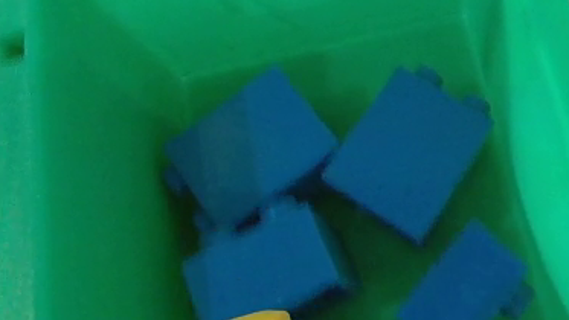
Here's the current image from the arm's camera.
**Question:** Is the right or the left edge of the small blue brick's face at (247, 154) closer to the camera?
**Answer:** The right edge.

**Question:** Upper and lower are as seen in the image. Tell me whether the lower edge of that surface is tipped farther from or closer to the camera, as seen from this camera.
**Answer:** Closer to the camera.

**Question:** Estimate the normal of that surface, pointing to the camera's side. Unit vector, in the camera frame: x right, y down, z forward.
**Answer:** x=-0.27, y=-0.29, z=-0.92

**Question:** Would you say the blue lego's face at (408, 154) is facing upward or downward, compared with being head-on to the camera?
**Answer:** Upward.

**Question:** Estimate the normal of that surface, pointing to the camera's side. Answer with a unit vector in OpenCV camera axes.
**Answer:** x=-0.23, y=-0.25, z=-0.94

